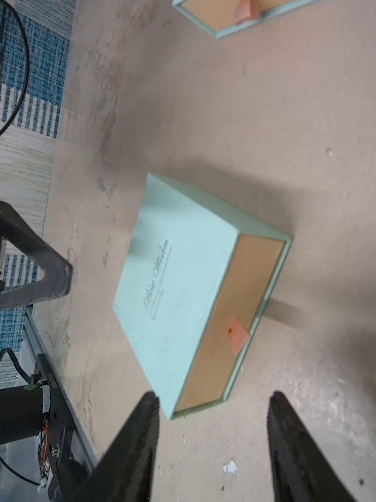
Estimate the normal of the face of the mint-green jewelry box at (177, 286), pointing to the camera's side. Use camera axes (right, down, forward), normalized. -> [-0.81, -0.09, -0.58]
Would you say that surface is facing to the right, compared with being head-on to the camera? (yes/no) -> no
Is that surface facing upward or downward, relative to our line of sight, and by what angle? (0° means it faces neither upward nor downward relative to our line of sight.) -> 2° upward
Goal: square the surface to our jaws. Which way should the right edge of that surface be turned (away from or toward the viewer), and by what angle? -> turn it 49° away from the viewer
